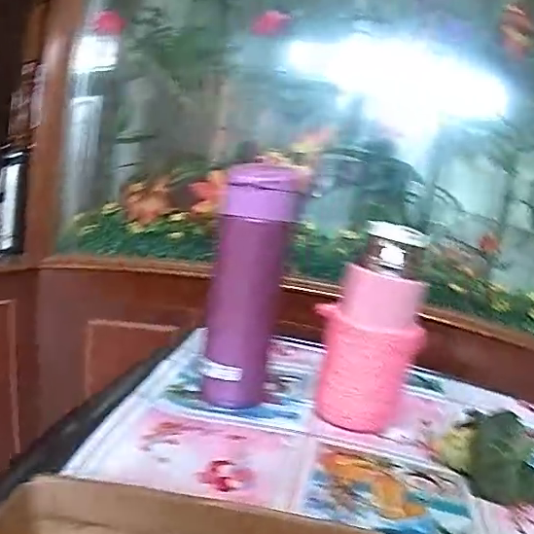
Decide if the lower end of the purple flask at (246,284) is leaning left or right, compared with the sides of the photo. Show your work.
Ends: lower (227,408); upper (268,163)
Result: Left.

